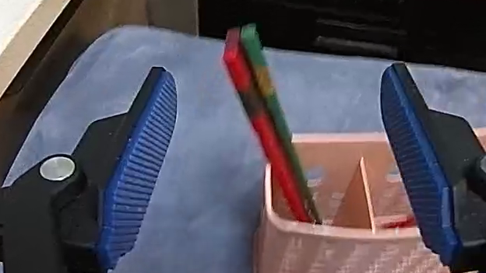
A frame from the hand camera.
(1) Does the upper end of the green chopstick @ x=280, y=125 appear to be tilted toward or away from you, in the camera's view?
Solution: Toward.
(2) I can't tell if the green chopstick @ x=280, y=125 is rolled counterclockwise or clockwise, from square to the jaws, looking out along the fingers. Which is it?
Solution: CCW.
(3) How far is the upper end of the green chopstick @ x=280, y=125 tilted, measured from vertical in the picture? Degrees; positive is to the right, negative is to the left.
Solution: -20
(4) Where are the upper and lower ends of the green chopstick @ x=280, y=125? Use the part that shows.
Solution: x=244, y=25 and x=318, y=223
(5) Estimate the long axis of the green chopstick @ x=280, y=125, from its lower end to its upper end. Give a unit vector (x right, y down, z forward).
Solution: [-0.29, -0.69, -0.67]
